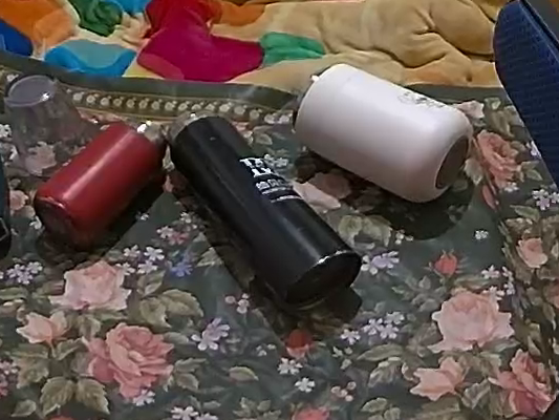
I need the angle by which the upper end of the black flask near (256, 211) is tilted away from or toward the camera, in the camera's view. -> 37° away
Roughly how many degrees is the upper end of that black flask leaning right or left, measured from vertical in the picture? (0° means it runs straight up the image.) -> 39° left
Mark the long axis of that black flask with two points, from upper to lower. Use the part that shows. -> (186, 119) and (329, 298)
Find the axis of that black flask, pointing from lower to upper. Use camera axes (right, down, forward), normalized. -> (-0.51, -0.65, 0.57)
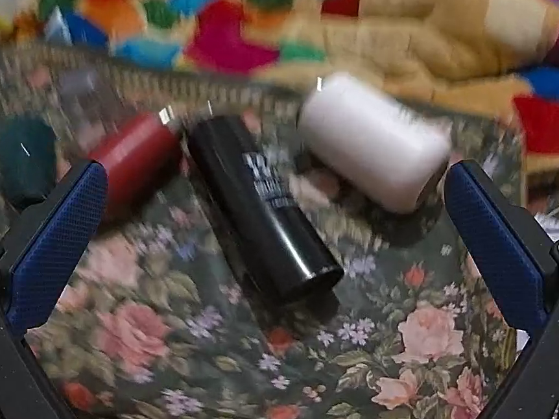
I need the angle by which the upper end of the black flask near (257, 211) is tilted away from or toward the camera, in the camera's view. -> 30° away
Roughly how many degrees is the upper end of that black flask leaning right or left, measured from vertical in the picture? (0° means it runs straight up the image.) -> 30° left
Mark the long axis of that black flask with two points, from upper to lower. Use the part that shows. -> (206, 117) and (311, 302)
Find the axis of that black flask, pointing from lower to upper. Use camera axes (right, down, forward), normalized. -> (-0.46, -0.77, 0.45)
